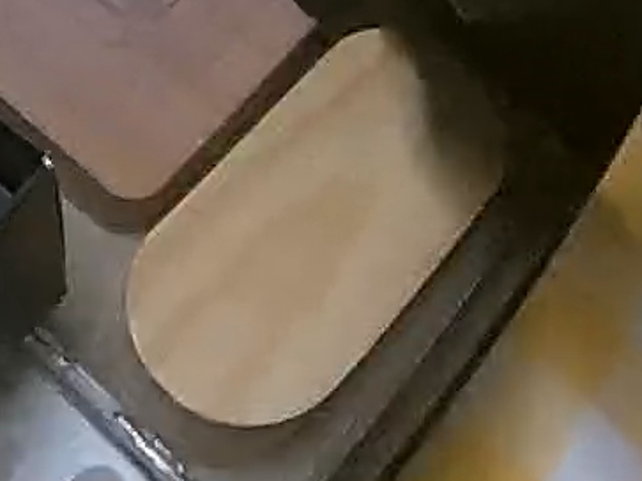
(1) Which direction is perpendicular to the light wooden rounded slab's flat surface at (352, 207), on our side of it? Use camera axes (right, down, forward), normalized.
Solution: (0.30, -0.39, -0.87)
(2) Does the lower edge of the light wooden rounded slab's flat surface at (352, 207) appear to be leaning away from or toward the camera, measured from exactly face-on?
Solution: toward the camera
